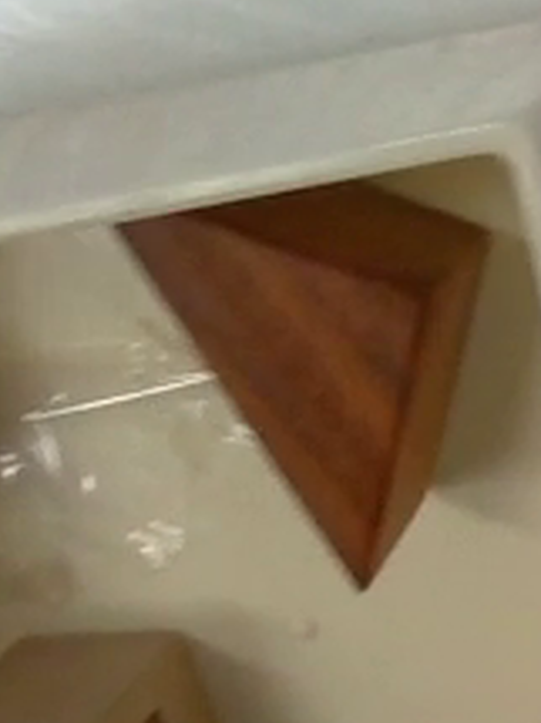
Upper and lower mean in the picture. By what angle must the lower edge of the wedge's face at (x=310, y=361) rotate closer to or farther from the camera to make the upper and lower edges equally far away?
Turn it closer to the camera by 22 degrees.

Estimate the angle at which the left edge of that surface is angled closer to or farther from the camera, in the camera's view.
Farther from the camera by 18 degrees.

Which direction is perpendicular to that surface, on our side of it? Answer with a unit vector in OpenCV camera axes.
(-0.32, 0.36, -0.88)

